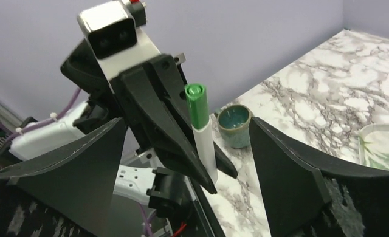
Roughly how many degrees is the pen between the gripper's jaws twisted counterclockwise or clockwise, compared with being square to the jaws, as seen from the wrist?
8° CCW
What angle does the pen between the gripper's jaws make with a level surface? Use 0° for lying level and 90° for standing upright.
75°
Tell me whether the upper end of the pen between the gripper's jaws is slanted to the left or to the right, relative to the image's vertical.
left
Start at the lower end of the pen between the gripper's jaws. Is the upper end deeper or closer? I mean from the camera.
closer
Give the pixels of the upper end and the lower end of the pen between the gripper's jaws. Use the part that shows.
(193, 83) and (213, 183)
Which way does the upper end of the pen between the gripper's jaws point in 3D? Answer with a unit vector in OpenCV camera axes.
x=-0.14, y=-0.64, z=-0.76
